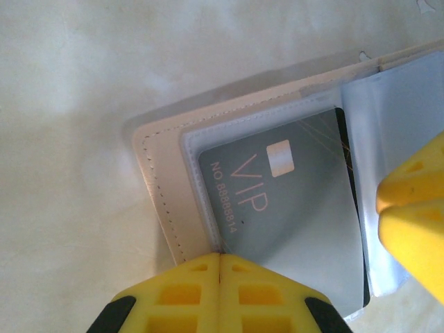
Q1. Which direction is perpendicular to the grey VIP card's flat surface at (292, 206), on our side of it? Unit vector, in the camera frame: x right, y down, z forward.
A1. (0.40, 0.05, -0.92)

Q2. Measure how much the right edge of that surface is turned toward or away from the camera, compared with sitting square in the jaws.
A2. Away by 23 degrees

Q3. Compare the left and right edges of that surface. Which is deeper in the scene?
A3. Right

